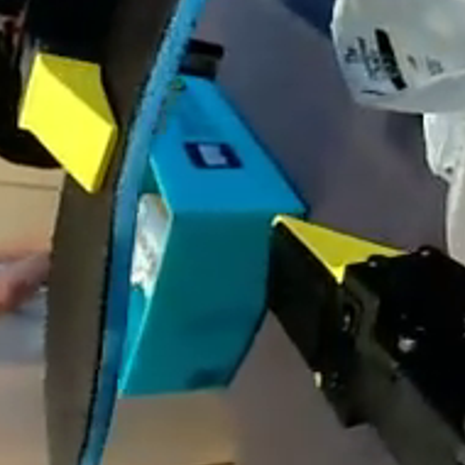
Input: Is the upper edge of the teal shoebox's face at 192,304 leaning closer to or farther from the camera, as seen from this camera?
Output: Closer to the camera.
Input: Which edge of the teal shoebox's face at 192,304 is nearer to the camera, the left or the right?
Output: The left edge.
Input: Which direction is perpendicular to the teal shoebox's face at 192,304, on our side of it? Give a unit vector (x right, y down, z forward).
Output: x=0.35, y=0.61, z=-0.71
